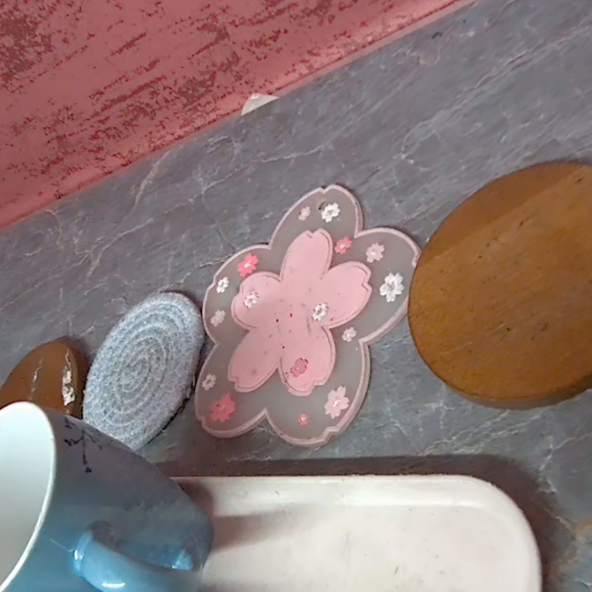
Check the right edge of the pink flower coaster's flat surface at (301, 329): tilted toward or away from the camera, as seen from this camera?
toward the camera
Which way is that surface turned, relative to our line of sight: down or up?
up
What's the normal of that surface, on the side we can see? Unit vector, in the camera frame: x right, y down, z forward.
(-0.58, -0.48, -0.66)
